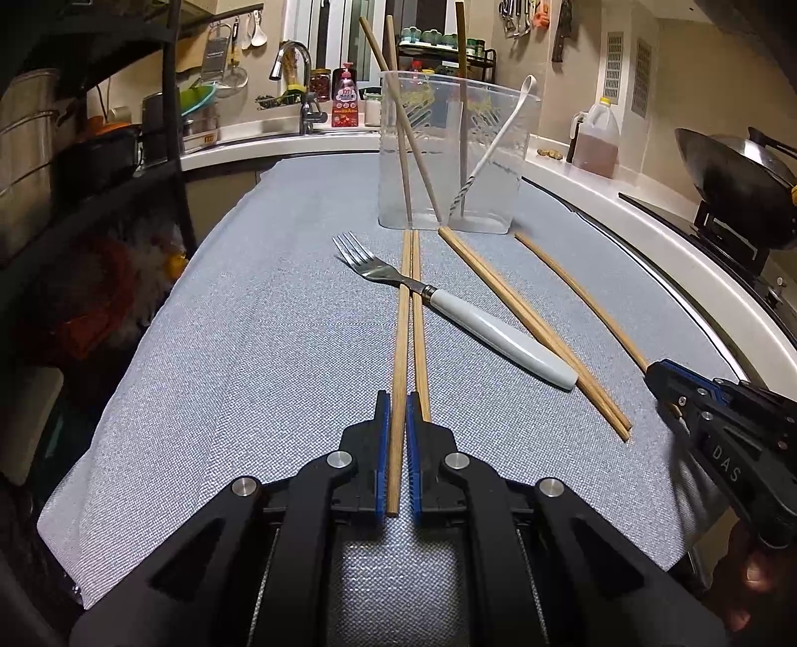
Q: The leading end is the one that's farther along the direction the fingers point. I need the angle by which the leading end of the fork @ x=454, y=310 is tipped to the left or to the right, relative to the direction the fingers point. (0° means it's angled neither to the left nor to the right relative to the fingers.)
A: To the left by 47°.
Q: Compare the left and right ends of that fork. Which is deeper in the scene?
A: The left end.
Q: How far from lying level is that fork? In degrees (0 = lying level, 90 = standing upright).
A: 2°.
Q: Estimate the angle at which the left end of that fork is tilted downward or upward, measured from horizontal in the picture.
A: Upward by 29°.
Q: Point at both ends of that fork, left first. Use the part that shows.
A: x=329, y=243 and x=575, y=382
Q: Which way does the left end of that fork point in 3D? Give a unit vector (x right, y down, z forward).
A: [-0.70, -0.46, 0.55]
